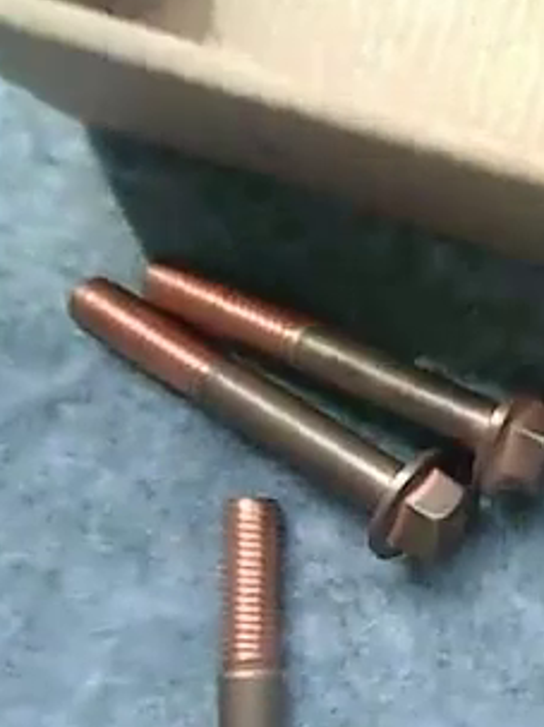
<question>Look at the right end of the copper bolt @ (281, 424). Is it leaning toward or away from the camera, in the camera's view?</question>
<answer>Toward the camera.</answer>
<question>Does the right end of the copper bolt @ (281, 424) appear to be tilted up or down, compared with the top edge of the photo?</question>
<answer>Down.</answer>
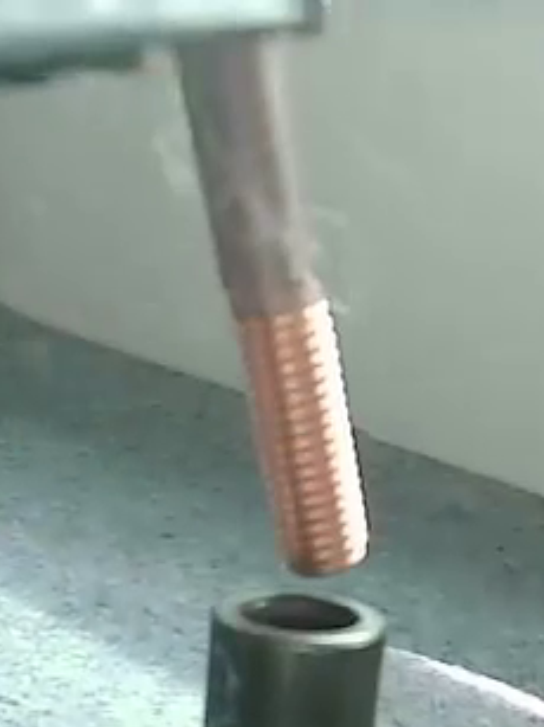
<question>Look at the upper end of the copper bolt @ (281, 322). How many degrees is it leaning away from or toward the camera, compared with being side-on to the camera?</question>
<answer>Toward the camera by 8°.</answer>
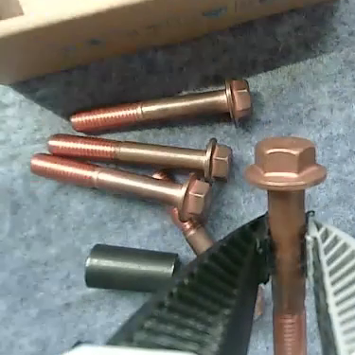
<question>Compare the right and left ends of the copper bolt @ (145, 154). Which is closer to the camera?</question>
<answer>The right end.</answer>
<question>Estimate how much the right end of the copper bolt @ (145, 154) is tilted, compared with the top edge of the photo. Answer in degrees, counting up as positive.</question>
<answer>-7</answer>
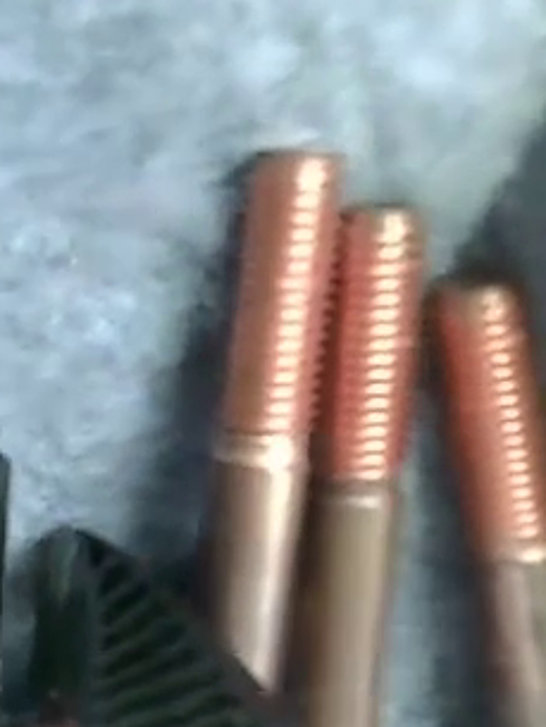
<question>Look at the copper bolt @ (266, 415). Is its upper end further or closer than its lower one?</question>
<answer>Closer.</answer>
